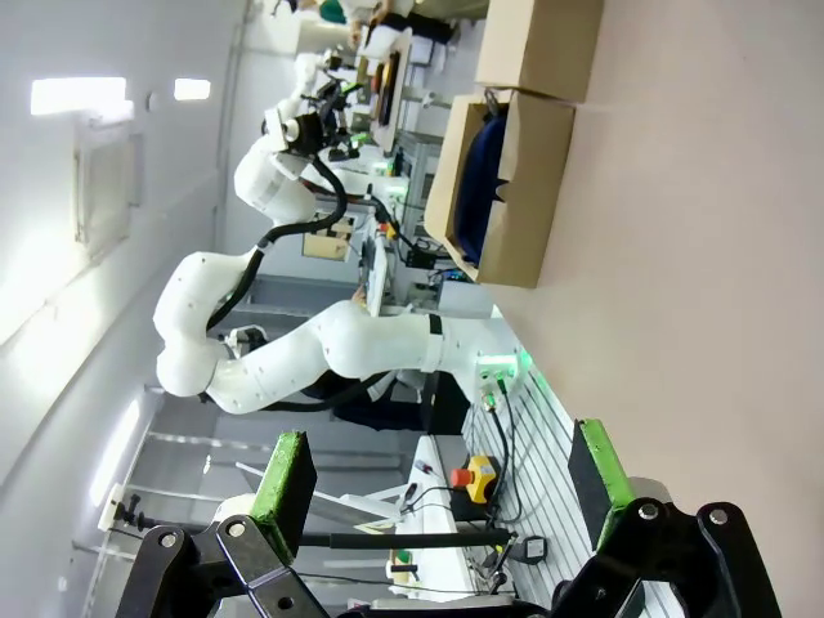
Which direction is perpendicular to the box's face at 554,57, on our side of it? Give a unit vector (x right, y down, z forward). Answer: (0.13, 0.43, -0.89)
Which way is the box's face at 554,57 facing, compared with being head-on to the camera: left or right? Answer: Right
